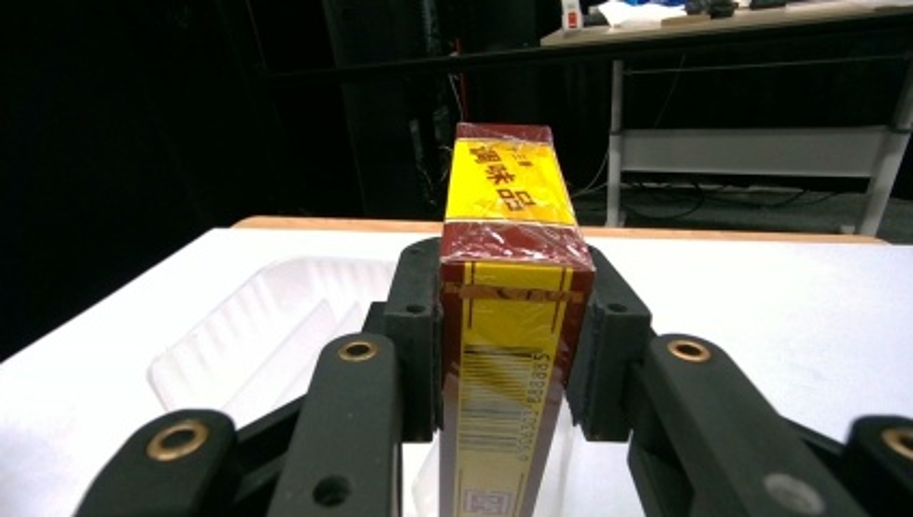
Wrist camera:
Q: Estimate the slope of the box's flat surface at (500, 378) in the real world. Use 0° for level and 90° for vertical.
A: 88 degrees.
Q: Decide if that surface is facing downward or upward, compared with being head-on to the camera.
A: Down.
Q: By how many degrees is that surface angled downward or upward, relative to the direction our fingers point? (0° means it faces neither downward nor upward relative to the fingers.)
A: Down by 13 degrees.
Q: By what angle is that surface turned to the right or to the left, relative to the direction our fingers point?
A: Left by 2 degrees.
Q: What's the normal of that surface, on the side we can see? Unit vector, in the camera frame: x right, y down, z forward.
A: [-0.03, 0.52, -0.85]
